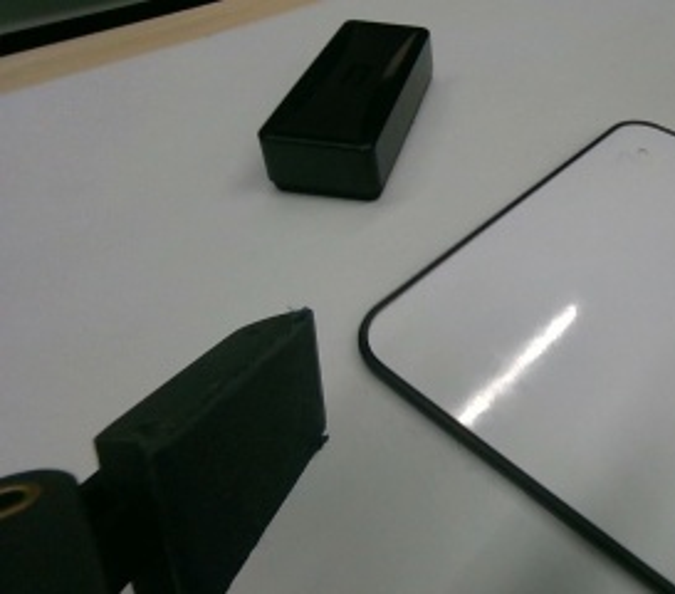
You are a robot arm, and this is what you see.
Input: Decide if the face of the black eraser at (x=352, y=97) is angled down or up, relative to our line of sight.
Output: Up
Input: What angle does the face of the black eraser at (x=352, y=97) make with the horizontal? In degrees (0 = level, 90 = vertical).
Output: 2 deg
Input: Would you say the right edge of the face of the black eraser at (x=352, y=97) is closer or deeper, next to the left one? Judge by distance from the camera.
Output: Closer
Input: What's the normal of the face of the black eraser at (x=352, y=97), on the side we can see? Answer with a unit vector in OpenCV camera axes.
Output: (-0.18, -0.65, -0.74)
